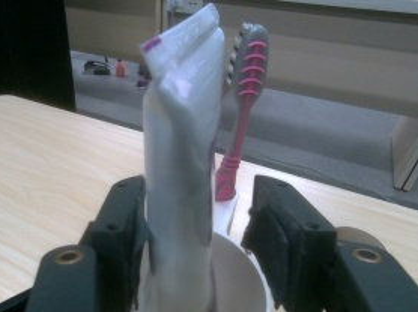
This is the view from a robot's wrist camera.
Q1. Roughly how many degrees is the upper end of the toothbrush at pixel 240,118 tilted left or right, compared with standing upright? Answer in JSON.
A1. {"direction": "right", "degrees": 2}

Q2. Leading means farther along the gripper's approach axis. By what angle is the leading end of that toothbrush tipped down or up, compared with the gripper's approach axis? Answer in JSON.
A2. {"direction": "down", "degrees": 66}

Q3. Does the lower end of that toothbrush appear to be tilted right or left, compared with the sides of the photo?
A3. left

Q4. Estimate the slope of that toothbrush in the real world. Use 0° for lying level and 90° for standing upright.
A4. 85 degrees

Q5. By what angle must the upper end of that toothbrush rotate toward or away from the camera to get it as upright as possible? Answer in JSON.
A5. {"turn": "away", "degrees": 5}

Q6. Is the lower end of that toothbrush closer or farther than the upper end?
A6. farther

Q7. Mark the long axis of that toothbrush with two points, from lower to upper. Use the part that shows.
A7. 223,202 and 259,24

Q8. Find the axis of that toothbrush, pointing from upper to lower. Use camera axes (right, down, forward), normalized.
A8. [-0.11, 0.79, 0.61]

